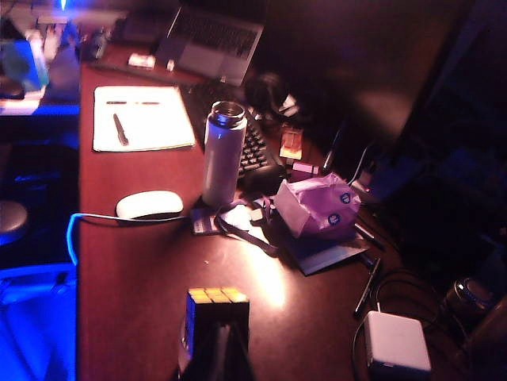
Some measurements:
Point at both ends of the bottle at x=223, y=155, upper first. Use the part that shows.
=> x=229, y=101 and x=217, y=207
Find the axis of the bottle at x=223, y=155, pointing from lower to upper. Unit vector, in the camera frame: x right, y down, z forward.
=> x=0.15, y=-0.78, z=-0.61
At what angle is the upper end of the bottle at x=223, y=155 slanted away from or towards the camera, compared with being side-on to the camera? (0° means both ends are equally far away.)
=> 33° towards.
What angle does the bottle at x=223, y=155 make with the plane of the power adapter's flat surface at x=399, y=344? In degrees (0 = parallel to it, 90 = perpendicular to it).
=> 88°.
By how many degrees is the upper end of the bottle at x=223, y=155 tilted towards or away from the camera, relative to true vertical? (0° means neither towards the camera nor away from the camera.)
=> 2° away.
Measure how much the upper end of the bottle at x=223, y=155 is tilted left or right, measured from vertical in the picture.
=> 6° right.
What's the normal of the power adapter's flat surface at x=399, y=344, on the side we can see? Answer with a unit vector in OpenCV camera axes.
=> x=0.13, y=-0.77, z=-0.63
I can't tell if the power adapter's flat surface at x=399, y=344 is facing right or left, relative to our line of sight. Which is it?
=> Right.
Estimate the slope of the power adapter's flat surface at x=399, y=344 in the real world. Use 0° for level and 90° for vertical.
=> 1°.
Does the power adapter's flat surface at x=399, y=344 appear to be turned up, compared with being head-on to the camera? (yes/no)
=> Yes.
